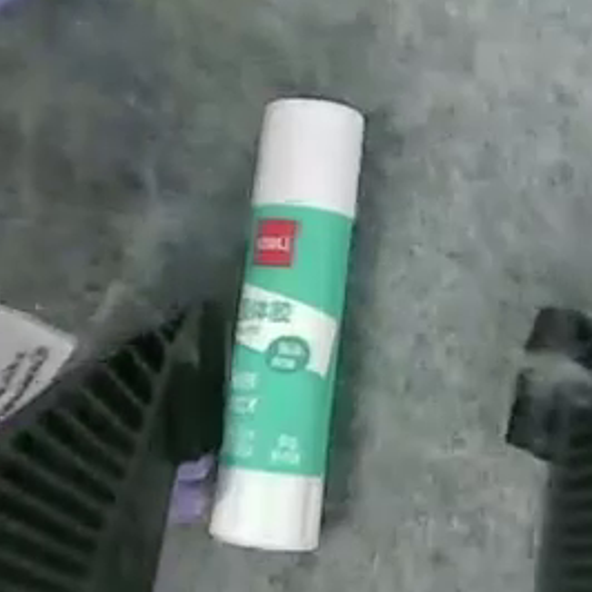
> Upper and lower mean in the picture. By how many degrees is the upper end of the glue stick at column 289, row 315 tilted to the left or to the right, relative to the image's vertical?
7° right.
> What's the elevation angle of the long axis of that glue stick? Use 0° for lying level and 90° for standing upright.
1°.
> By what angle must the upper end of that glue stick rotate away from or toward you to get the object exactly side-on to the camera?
Turn it 5° toward me.
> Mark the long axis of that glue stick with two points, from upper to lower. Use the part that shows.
column 316, row 98 and column 259, row 550
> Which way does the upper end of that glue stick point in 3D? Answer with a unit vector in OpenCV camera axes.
(0.12, -0.99, 0.11)
